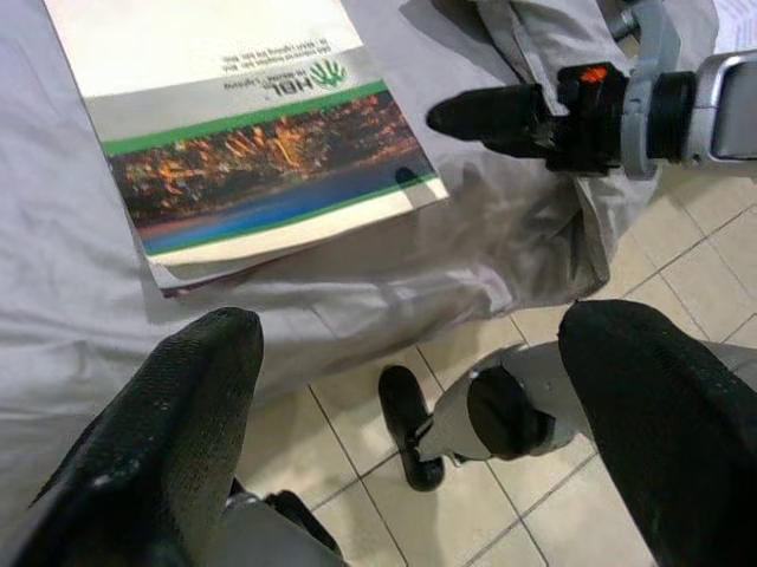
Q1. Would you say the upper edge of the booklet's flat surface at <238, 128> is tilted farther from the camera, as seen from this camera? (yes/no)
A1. yes

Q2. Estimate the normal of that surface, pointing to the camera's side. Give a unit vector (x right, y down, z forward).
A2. [0.30, -0.24, -0.92]

